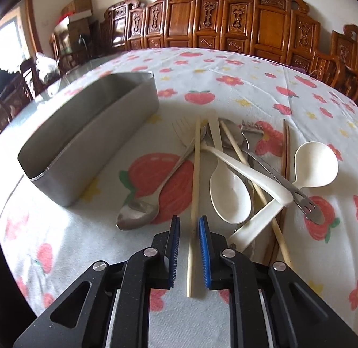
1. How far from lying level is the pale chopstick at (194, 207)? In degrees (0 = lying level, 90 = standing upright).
0 degrees.
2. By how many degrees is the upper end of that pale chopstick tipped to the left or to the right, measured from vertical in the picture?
3 degrees to the right.
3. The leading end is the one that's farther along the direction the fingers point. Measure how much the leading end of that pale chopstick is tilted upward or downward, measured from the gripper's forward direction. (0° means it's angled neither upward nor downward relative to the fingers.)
42 degrees upward.
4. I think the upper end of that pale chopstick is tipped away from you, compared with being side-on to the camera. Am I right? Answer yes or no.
Yes.
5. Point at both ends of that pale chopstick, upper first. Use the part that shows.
(198, 115) and (189, 297)
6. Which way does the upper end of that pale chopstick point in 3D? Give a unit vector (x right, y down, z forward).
(0.10, -0.81, 0.57)
